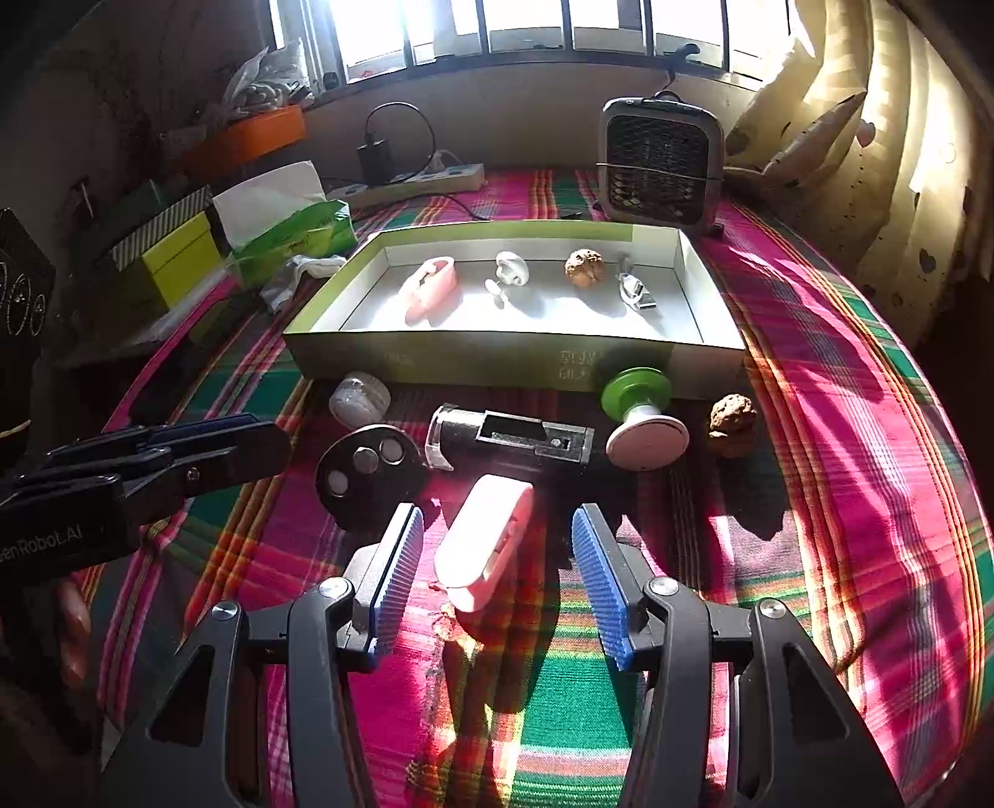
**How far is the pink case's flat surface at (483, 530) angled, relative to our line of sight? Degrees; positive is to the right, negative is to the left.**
-8

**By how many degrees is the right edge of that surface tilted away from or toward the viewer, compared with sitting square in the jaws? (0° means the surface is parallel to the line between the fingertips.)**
6 deg toward

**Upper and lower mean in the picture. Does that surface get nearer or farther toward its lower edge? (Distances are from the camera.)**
nearer

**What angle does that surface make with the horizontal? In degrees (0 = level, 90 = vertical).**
8 deg

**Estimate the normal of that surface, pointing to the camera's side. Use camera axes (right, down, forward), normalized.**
(-0.09, -0.78, -0.62)

